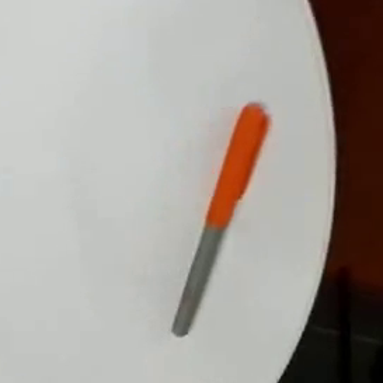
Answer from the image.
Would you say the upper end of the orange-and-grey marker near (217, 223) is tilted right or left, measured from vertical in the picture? Right.
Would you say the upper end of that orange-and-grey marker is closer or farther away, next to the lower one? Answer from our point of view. Closer.
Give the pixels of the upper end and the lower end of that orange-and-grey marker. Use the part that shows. (259, 104) and (177, 336)
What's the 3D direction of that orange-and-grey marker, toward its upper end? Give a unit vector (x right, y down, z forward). [0.25, -0.85, -0.47]
